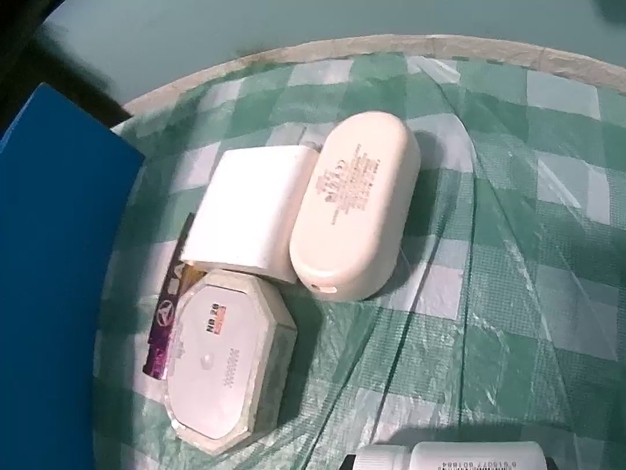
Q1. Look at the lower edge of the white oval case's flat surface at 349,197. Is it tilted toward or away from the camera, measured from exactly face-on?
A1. Toward.

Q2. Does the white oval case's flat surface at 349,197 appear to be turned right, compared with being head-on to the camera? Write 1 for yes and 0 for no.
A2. 0

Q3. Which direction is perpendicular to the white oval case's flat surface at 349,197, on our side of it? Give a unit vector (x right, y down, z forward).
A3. [-0.38, -0.39, -0.84]

